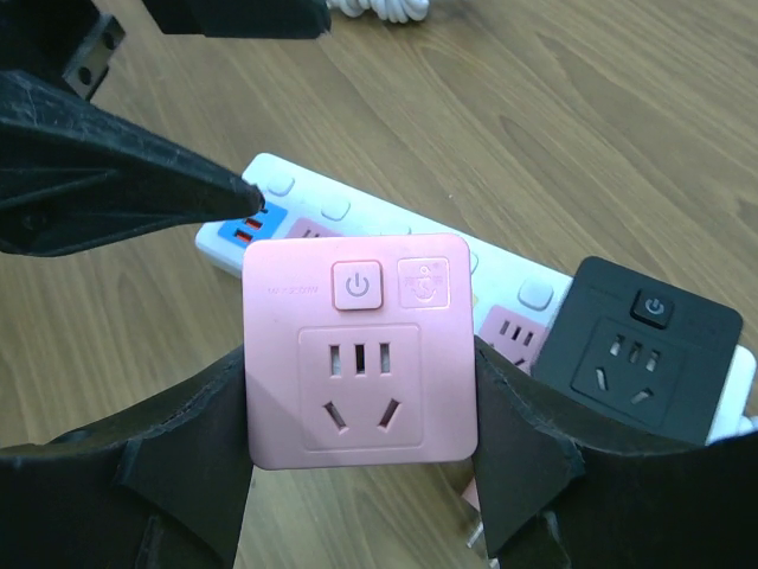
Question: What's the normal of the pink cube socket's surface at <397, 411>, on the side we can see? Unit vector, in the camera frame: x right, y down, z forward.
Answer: (0.01, -0.07, -1.00)

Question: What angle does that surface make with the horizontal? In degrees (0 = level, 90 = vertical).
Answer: 23°

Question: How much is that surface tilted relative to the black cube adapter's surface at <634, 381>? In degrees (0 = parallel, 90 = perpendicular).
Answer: 23°

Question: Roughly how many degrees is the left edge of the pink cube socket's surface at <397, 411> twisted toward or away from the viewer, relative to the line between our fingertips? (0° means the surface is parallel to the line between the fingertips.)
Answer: toward by 1°

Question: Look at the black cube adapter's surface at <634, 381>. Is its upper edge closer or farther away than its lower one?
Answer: farther away

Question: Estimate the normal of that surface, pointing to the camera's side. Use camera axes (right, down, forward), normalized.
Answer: (-0.15, -0.43, -0.89)

